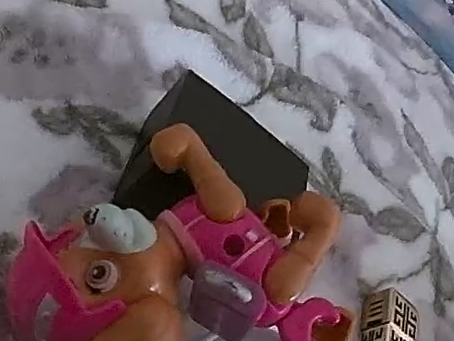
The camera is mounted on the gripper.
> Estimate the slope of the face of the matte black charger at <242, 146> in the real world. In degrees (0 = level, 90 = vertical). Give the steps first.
Normal (right, down, forward): x=0.62, y=-0.44, z=-0.65
Up: x=0.55, y=-0.48, z=-0.69
Result: 5°
